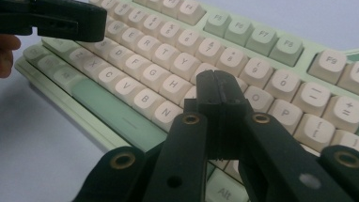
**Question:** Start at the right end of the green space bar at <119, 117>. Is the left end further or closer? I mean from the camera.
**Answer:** further

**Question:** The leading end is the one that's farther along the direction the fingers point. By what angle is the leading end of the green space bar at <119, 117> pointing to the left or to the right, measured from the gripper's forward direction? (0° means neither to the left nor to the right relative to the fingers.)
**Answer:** to the left by 58°

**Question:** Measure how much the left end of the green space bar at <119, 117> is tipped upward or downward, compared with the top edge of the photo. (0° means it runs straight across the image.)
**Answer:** upward by 36°

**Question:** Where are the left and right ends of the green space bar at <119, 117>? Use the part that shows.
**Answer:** <75, 85> and <159, 146>

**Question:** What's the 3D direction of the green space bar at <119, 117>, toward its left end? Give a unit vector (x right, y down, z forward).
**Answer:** x=-0.77, y=-0.45, z=0.44

